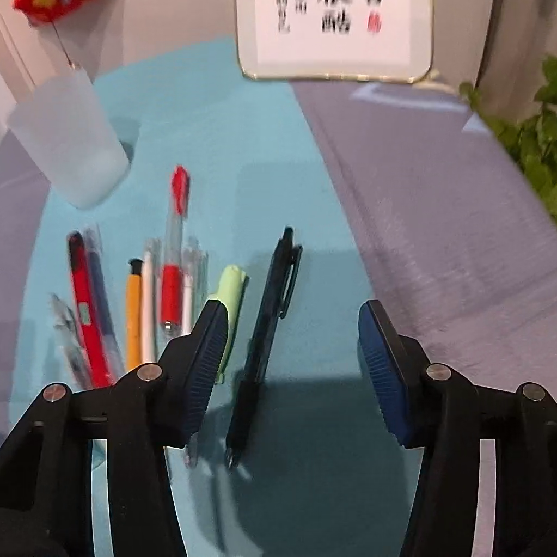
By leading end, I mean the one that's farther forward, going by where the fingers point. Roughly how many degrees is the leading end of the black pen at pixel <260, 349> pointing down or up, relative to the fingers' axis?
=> 39° up
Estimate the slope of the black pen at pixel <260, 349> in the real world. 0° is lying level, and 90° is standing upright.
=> 1°
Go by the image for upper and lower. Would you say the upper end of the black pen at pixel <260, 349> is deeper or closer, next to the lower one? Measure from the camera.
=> deeper
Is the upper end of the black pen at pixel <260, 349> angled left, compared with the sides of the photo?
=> no
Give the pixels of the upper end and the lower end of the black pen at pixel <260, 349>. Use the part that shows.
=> <294, 228> and <227, 468>
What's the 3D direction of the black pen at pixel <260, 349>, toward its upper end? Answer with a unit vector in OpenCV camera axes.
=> (0.25, -0.87, 0.42)
